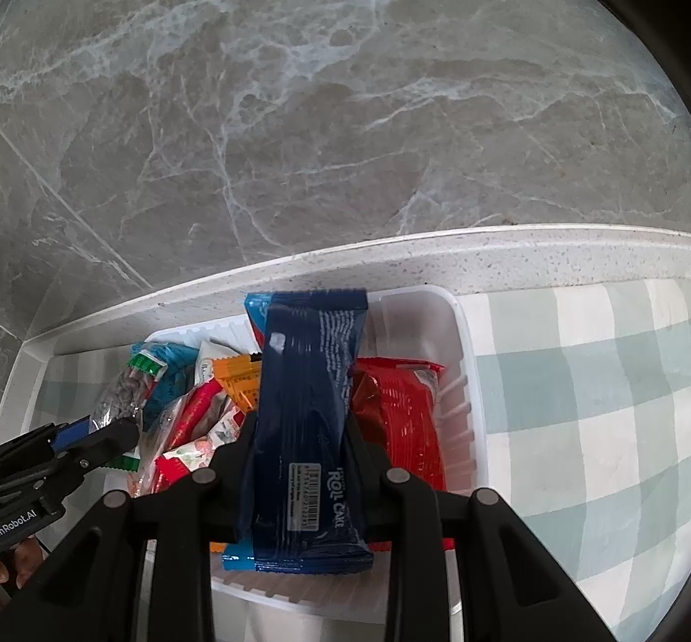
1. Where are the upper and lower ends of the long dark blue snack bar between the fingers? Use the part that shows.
(x=312, y=286) and (x=296, y=573)
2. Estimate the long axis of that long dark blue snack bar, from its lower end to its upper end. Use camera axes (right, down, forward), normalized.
(-0.02, -0.89, 0.45)
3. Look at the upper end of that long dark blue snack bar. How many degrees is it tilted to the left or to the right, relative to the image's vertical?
Right by 3 degrees.
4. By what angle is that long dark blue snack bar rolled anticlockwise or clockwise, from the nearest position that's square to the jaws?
Clockwise by 4 degrees.
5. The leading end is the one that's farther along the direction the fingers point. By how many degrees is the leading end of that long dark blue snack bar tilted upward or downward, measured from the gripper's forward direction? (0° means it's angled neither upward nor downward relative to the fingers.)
Up by 51 degrees.
